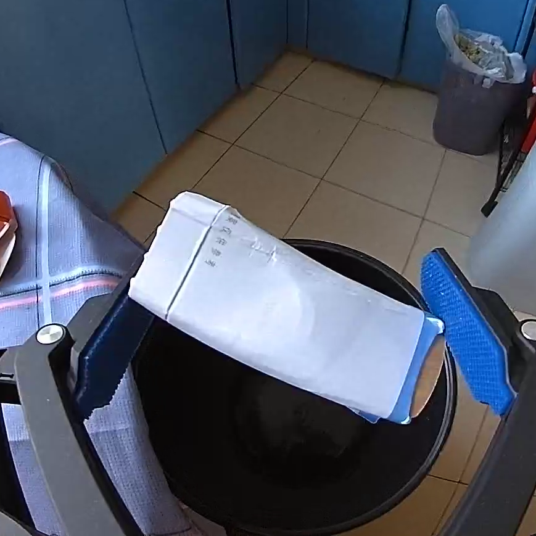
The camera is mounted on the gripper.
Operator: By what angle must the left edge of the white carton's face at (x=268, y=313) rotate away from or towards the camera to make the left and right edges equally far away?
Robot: Turn it away from the camera by 3°.
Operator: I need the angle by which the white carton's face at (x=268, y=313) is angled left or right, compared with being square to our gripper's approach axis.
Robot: Right by 8°.
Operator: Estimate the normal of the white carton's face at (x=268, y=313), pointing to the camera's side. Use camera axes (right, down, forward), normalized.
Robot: [0.05, -0.10, -0.99]
